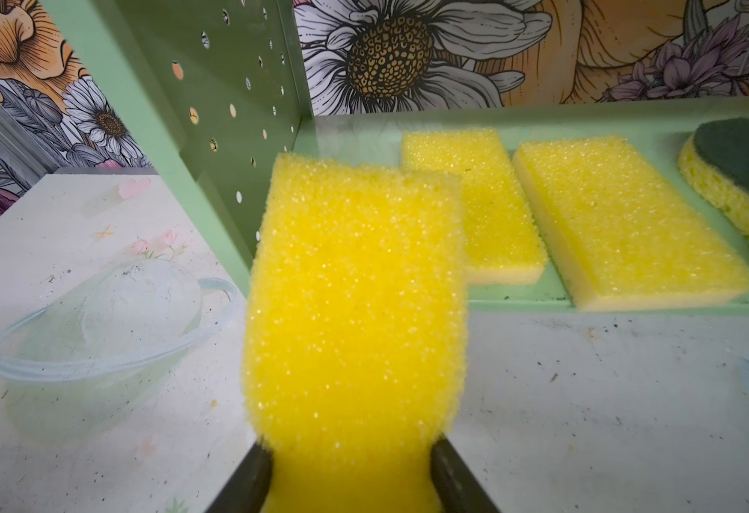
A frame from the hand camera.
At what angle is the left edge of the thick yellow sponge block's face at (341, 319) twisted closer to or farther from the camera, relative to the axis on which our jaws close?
1° farther
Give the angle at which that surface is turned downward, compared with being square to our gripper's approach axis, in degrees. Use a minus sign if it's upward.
-43
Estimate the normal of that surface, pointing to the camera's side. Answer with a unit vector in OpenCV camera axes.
[0.07, -0.33, -0.94]
